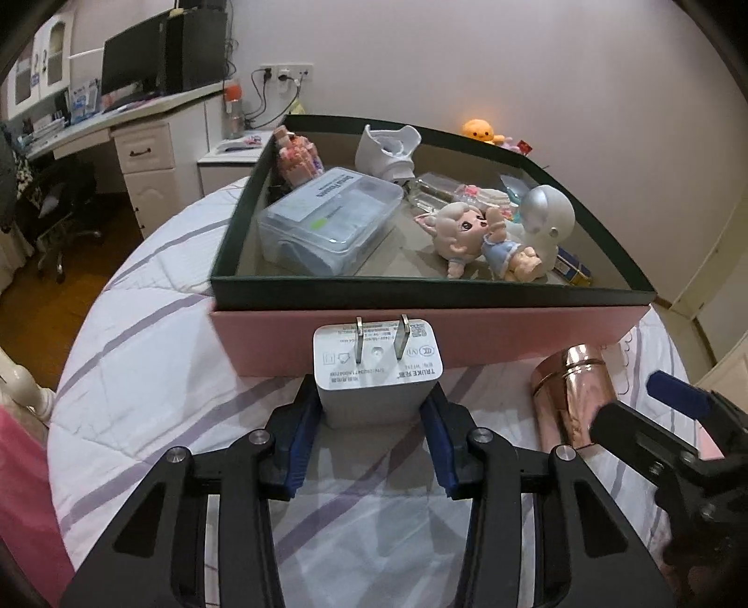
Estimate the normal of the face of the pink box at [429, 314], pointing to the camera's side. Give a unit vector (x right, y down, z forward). (0.14, 0.76, -0.64)
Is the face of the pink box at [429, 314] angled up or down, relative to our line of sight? Down
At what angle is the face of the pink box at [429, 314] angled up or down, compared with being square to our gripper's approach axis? 35 degrees down
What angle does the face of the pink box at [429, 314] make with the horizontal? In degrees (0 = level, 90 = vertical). 89 degrees
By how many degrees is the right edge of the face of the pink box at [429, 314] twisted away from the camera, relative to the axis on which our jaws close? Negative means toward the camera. 7
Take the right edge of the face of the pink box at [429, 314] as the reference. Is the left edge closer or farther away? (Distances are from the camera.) Closer
